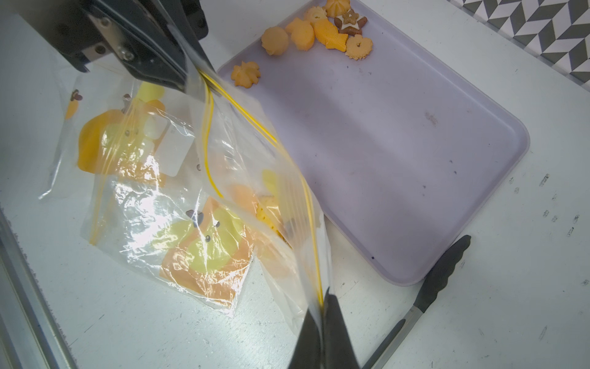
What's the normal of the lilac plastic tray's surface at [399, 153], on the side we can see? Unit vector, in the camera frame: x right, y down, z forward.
[-0.04, -0.33, -0.94]
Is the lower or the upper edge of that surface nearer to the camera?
Lower.
